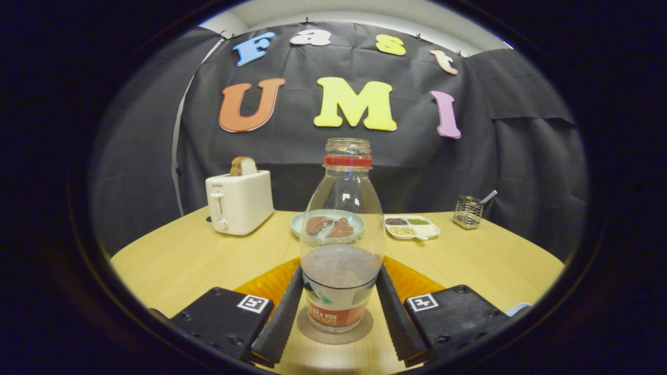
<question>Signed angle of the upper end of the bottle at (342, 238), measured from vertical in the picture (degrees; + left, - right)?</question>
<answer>-6</answer>
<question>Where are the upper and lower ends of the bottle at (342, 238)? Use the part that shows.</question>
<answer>(351, 138) and (331, 332)</answer>
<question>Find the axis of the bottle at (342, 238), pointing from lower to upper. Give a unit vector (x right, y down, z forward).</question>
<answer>[0.08, -1.00, 0.03]</answer>
